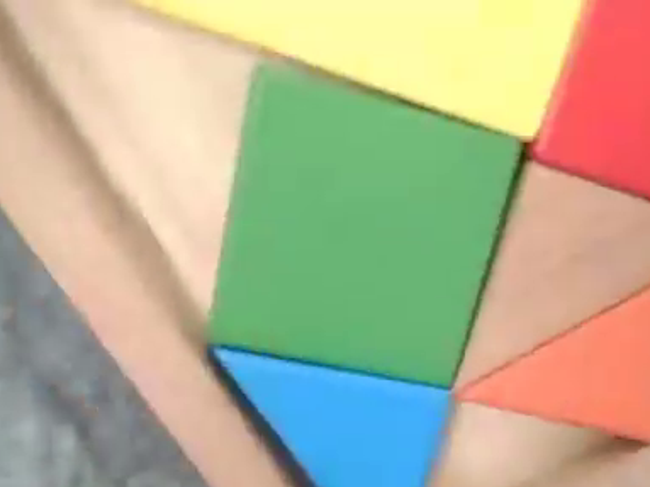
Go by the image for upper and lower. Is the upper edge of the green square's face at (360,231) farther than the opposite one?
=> No
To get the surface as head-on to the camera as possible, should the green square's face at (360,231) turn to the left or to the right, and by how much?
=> Turn it left by 6°
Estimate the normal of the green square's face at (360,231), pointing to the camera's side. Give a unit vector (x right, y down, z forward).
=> (0.07, 0.18, -0.98)
